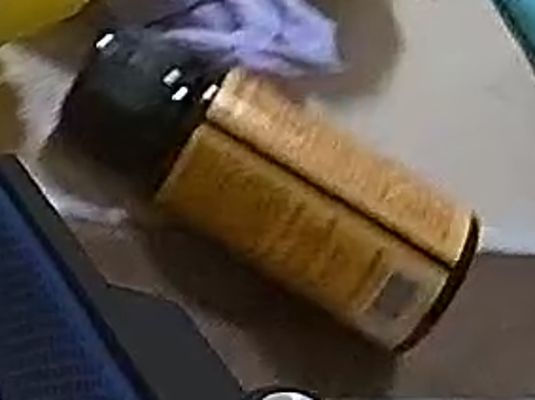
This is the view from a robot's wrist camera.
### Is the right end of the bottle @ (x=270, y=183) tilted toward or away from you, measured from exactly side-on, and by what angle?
toward by 1 deg

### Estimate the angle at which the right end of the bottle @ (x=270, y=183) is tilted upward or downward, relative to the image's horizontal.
down by 33 deg

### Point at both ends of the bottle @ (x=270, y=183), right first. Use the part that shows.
(x=451, y=301) and (x=83, y=66)

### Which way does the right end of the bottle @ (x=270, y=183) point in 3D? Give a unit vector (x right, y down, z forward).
(0.85, 0.53, -0.01)

